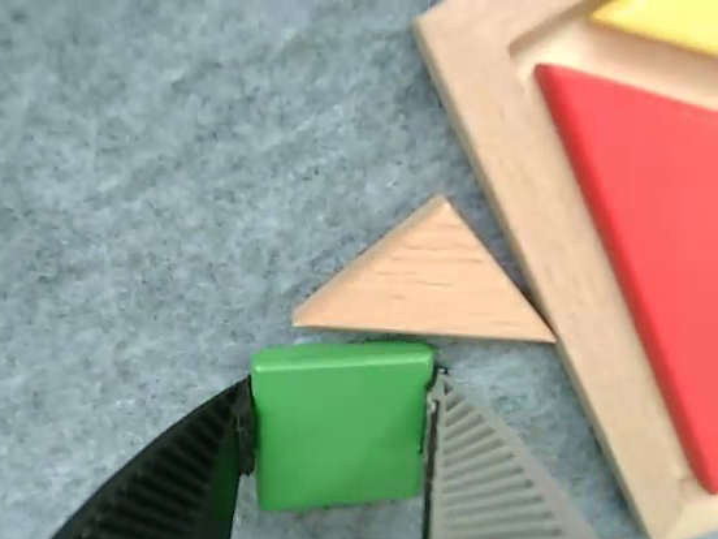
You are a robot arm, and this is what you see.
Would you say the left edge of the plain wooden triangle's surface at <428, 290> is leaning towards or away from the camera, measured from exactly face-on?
Towards.
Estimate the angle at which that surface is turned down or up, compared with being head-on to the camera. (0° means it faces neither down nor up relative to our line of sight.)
Down by 23°.
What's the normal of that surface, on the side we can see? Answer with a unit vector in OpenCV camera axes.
[0.08, 0.35, -0.94]
